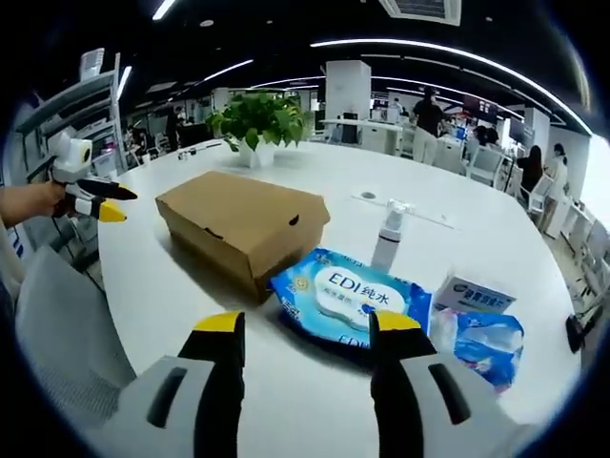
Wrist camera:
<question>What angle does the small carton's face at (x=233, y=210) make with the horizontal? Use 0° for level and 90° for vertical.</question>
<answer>1°</answer>
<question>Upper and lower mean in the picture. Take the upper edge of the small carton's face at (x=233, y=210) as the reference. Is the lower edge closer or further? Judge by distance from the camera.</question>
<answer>closer</answer>
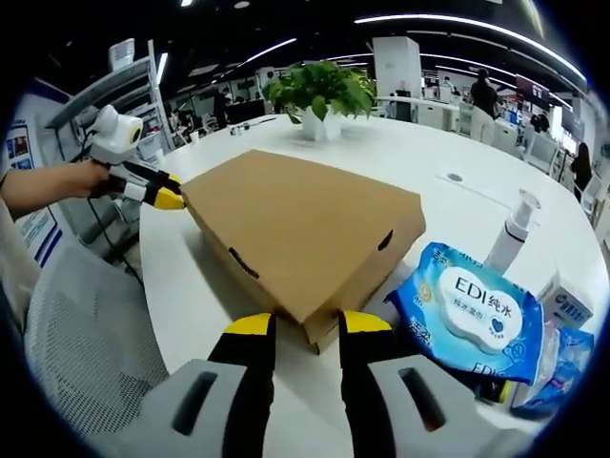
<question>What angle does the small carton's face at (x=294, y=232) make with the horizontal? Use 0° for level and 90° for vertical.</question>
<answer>1°</answer>
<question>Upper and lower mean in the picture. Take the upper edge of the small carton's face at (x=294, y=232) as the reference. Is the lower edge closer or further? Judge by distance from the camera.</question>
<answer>closer</answer>
